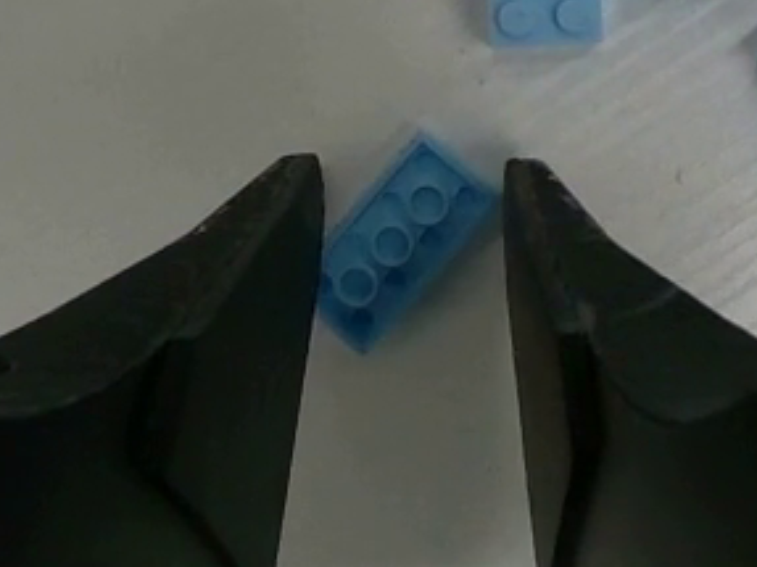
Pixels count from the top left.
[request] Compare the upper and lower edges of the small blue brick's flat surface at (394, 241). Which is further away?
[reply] lower
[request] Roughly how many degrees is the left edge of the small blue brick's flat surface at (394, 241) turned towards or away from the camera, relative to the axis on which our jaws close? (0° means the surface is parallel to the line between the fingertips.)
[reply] 1 degree towards
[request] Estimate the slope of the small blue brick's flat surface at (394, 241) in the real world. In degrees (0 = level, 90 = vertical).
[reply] 3 degrees
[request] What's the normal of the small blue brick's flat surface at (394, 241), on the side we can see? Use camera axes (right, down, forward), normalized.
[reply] (-0.07, 0.24, -0.97)
